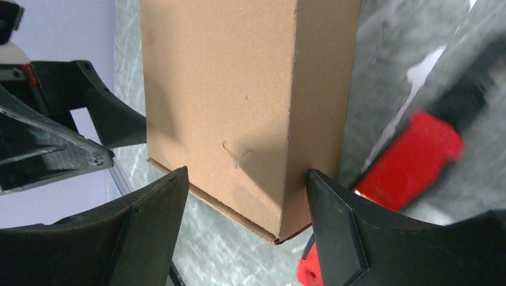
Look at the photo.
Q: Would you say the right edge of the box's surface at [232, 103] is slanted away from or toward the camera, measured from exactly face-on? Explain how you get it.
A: Normal (right, down, forward): [-0.73, 0.16, -0.67]
Result: Toward the camera.
